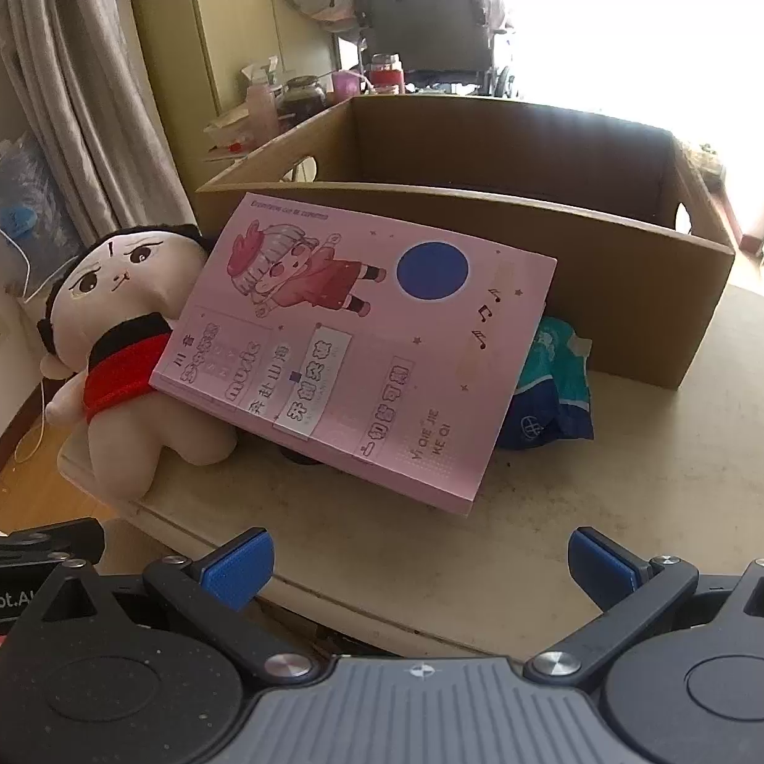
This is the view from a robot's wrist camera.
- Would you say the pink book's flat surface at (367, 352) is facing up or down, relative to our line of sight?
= Up
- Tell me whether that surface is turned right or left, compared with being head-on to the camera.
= Left
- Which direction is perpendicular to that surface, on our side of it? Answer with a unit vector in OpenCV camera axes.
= (-0.20, -0.28, -0.94)
